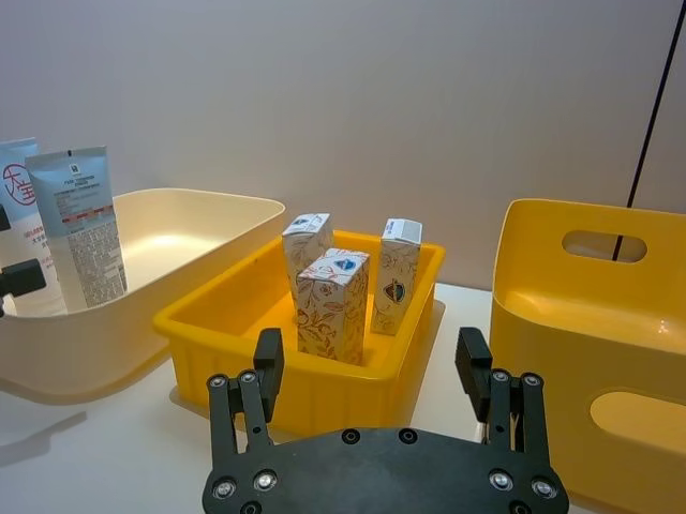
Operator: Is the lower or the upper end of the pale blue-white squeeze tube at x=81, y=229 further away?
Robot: the lower end
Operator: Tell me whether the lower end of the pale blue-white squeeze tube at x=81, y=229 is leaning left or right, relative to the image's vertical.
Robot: right
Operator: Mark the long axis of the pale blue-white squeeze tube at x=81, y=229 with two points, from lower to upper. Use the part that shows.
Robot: x=100, y=306 and x=62, y=148
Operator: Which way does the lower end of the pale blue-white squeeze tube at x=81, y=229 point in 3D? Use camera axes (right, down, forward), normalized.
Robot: (-0.04, 0.90, 0.42)
